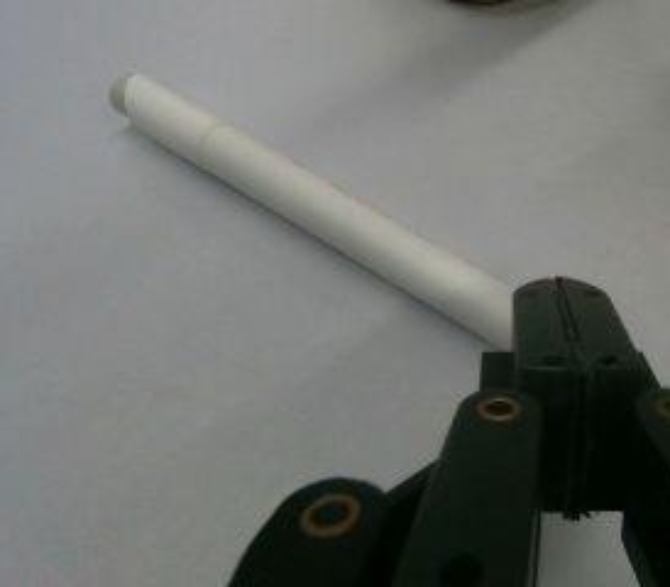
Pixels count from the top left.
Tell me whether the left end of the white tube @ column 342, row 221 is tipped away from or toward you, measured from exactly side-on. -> away from me
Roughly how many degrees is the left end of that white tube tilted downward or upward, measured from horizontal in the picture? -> 31° upward
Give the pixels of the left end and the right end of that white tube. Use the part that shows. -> column 114, row 83 and column 519, row 329
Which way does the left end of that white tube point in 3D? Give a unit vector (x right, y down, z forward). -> (-0.78, -0.51, 0.36)
